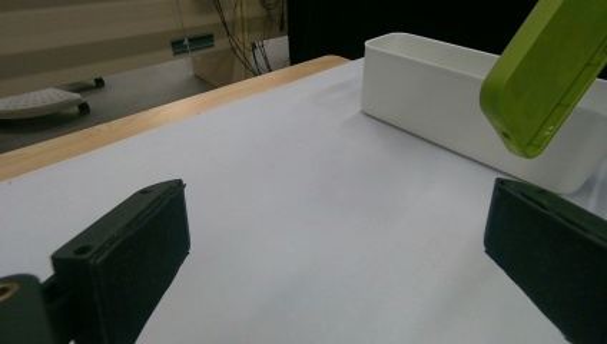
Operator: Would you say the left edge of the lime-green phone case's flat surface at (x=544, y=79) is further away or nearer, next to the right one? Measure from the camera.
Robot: Nearer
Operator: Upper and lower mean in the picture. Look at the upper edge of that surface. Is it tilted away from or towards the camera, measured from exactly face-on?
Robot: Towards
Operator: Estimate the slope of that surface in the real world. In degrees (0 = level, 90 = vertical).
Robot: 73 degrees
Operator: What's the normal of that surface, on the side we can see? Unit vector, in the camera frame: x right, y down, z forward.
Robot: [0.40, 0.33, -0.86]
